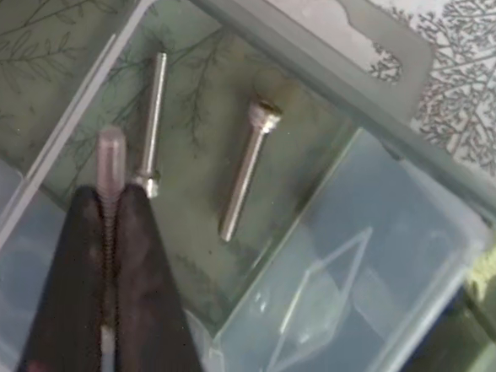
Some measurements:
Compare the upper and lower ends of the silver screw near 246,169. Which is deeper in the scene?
The lower end
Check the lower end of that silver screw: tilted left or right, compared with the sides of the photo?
Left
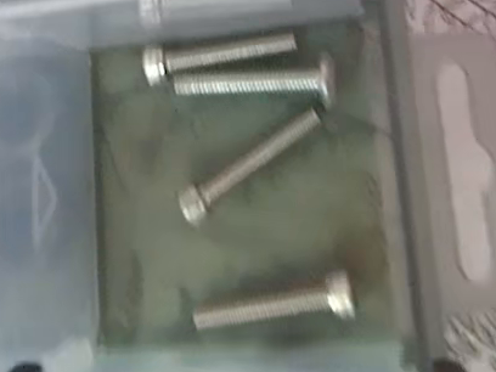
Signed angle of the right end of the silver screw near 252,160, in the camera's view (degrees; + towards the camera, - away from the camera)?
10
